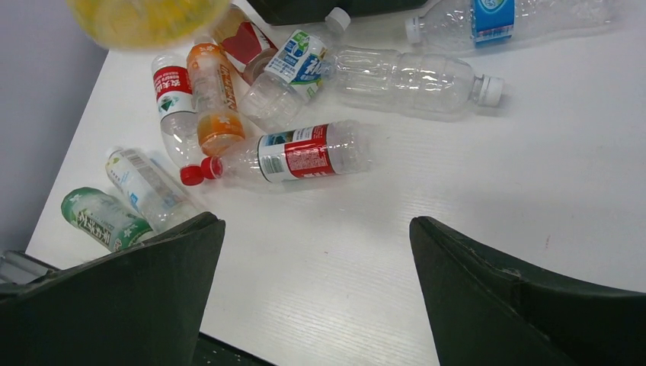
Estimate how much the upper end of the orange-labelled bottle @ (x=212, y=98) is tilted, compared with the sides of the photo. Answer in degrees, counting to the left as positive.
11

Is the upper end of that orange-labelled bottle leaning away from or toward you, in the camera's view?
Away from me

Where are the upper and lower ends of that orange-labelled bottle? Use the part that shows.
(x=201, y=36) and (x=223, y=155)

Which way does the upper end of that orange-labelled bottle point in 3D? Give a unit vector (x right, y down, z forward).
x=-0.28, y=-0.89, z=0.35

